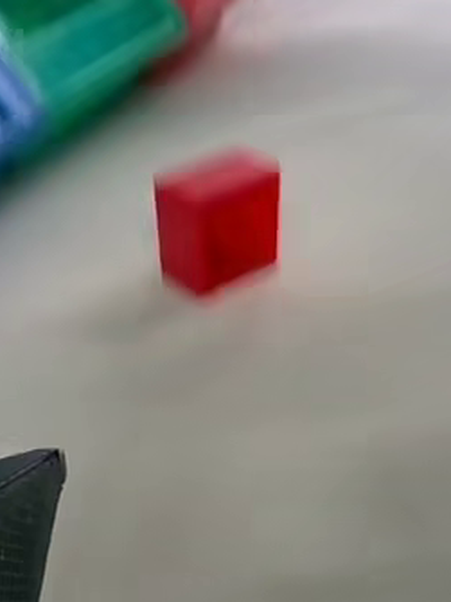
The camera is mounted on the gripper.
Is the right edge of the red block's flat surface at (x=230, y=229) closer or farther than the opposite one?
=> farther
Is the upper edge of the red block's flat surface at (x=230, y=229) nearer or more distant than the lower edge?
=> nearer
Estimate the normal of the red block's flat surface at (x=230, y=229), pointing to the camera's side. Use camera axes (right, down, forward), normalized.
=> x=0.54, y=0.43, z=-0.73
